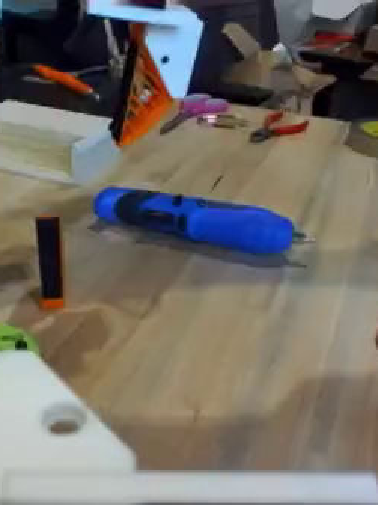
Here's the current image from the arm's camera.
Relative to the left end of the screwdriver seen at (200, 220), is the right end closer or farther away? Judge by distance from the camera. Closer.
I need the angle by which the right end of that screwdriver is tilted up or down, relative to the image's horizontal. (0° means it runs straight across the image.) Down by 11°.
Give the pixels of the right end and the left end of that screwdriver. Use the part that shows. (310, 242) and (94, 199)
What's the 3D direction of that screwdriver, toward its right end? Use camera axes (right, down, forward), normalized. x=0.94, y=0.21, z=-0.26
